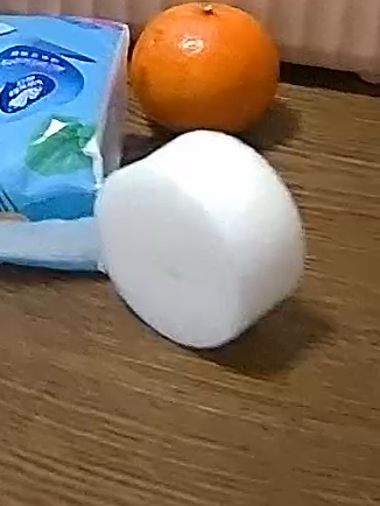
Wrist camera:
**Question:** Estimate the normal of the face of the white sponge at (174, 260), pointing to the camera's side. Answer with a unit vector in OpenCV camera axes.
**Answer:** [-0.58, 0.42, -0.70]

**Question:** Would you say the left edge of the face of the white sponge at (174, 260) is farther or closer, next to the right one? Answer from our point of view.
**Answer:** farther

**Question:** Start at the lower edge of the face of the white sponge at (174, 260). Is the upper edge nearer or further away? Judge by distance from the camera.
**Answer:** nearer

